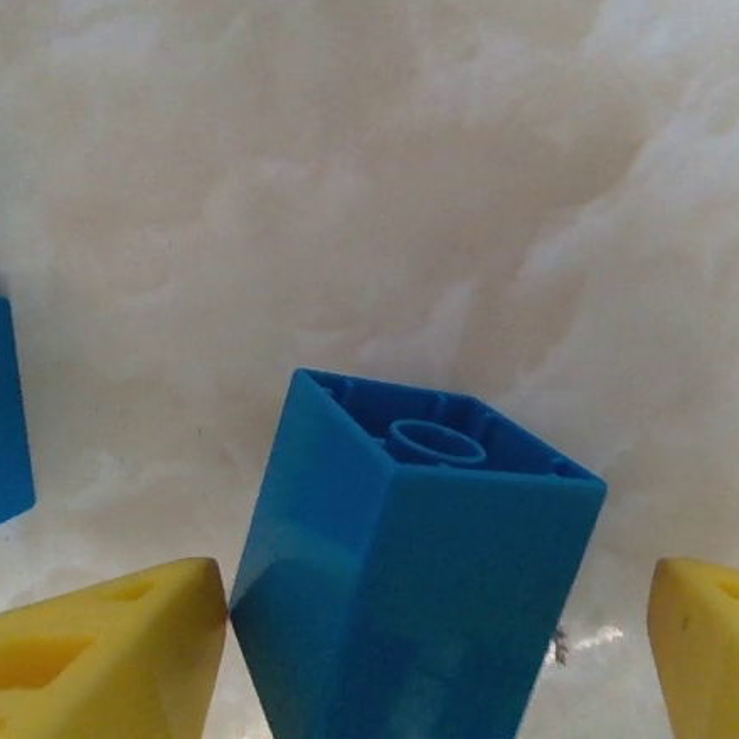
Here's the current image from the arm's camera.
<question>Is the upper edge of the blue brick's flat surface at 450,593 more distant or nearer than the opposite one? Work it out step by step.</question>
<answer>Normal (right, down, forward): [0.29, 0.23, -0.93]
Result: nearer</answer>
